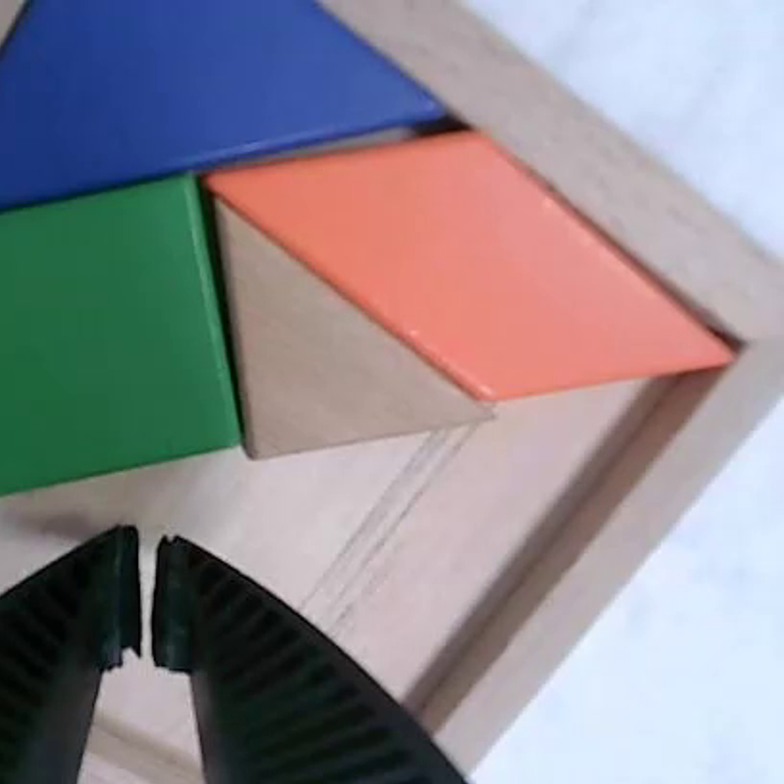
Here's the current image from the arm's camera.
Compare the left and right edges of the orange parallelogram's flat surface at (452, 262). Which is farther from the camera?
right
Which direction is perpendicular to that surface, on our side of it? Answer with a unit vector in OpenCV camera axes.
(0.28, 0.22, -0.94)
